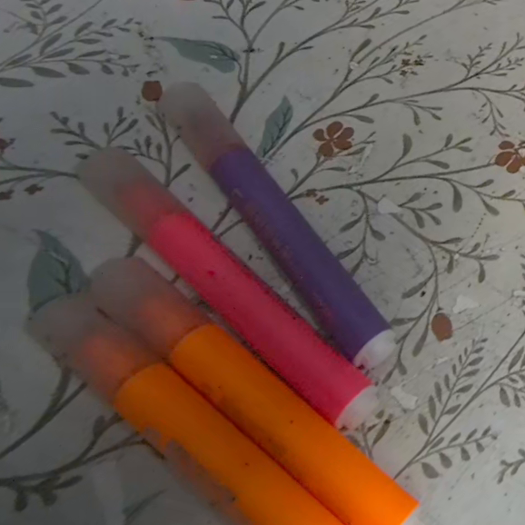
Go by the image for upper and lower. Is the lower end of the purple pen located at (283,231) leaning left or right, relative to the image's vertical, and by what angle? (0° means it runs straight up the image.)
37° right.
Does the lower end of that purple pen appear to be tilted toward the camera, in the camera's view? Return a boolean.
True
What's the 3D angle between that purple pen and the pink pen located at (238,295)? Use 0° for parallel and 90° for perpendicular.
8°.
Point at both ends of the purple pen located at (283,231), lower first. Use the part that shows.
(383,364) and (172,84)
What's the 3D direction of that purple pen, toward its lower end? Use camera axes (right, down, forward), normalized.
x=0.51, y=0.75, z=-0.43
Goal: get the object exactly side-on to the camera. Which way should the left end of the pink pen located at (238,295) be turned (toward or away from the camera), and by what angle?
Turn it 25° toward the camera.
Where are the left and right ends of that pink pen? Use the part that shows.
(91,155) and (367,417)
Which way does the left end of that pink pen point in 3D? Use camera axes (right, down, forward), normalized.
x=-0.62, y=-0.67, z=0.42
